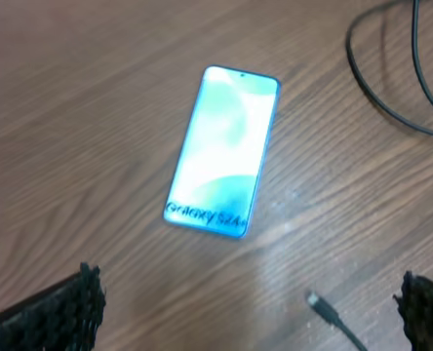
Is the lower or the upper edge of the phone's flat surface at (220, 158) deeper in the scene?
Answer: upper
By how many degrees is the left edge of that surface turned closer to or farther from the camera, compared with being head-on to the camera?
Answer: 5 degrees farther
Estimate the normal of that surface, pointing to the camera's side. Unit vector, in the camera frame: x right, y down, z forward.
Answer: x=-0.10, y=-0.24, z=-0.97
